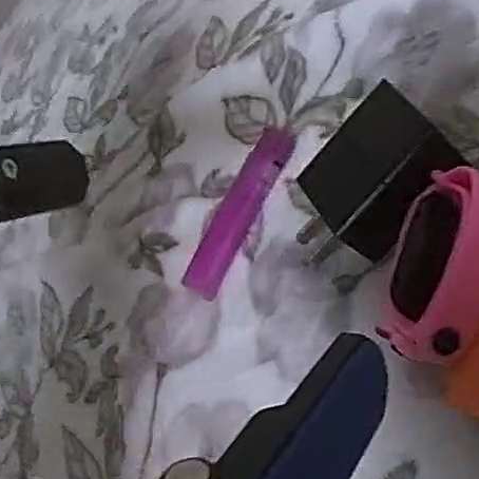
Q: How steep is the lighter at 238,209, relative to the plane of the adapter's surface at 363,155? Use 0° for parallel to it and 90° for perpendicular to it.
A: 5°
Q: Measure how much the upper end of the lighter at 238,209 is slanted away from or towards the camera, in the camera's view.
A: away by 6°
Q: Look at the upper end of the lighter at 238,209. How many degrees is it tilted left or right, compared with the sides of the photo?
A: right by 29°
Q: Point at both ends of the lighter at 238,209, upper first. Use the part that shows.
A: 285,128 and 195,292
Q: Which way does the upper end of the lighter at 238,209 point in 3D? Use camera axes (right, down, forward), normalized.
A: x=0.50, y=-0.86, z=0.07
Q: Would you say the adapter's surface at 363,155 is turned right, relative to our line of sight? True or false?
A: false
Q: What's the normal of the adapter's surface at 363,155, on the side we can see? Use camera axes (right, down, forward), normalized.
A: x=-0.72, y=-0.35, z=-0.60
